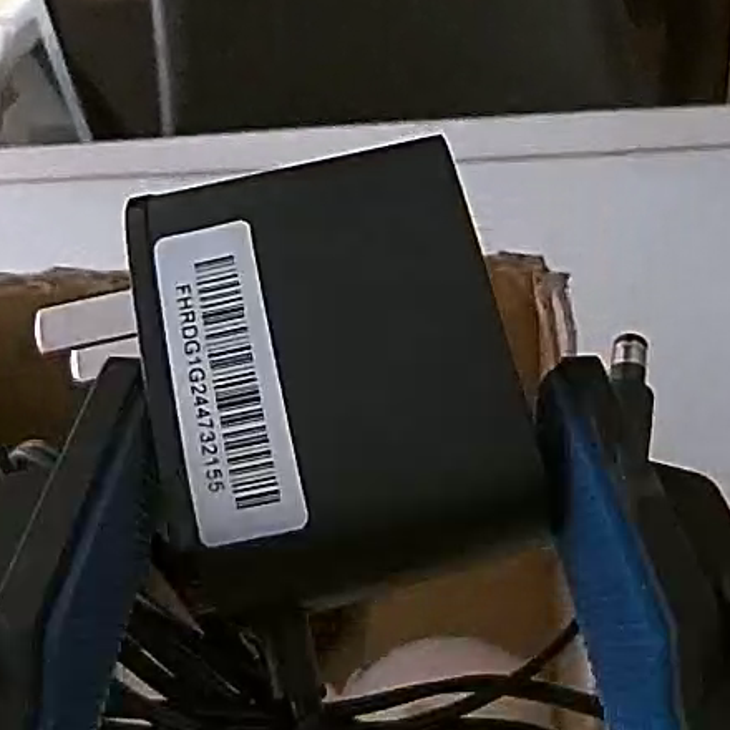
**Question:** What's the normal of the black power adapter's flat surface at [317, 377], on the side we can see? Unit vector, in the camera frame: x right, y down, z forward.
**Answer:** (-0.10, -0.41, -0.91)

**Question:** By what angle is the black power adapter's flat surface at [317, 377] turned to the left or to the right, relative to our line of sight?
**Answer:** To the left by 9 degrees

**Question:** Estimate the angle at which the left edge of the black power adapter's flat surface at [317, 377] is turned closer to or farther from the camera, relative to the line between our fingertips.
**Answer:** Farther from the camera by 7 degrees

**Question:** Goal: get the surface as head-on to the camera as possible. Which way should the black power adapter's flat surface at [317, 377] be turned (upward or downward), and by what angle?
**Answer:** Turn it downward by 24 degrees

